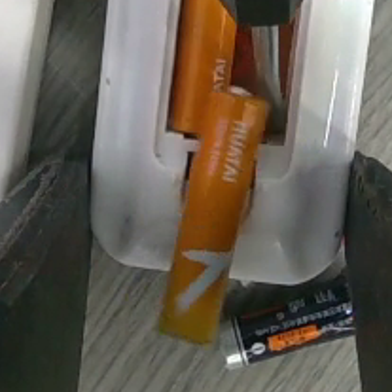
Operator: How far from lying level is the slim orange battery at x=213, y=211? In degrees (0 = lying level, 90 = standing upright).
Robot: 2°
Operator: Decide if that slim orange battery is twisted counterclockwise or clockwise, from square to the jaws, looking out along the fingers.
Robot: CW
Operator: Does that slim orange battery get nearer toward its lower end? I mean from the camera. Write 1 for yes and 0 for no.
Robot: 0
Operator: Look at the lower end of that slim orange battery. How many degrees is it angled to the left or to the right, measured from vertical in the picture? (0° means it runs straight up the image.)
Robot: Left by 12°
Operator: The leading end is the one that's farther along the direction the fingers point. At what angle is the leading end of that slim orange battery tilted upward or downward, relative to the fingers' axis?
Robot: Up by 48°
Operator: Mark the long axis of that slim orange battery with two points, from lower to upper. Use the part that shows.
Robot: x=186, y=341 and x=239, y=88
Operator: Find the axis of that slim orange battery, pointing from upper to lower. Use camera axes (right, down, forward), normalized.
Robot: [-0.19, 0.94, 0.29]
